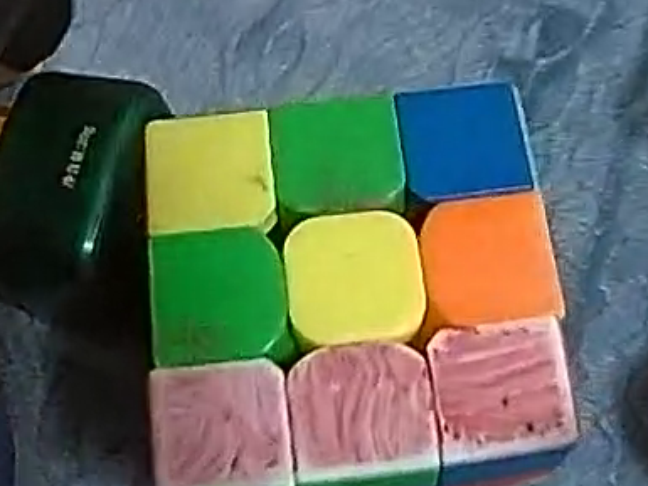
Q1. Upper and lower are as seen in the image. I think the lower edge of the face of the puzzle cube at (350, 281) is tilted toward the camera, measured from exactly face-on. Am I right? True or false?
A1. true

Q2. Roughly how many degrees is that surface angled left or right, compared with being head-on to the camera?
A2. 0 degrees

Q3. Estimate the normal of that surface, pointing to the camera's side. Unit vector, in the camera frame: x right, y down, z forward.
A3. [-0.03, -0.37, -0.93]

